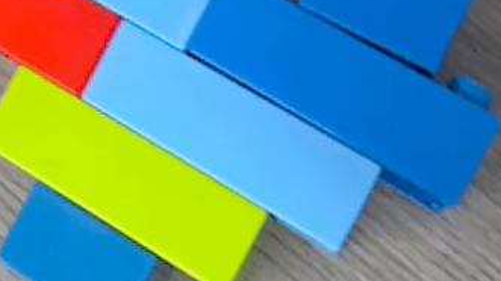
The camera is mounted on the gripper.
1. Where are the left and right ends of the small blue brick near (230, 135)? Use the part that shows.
(102, 57) and (360, 215)
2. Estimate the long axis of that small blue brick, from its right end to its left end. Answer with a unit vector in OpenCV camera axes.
x=-0.86, y=-0.49, z=0.14
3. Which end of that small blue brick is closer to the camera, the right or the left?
right
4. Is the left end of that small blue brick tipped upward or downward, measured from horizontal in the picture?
up
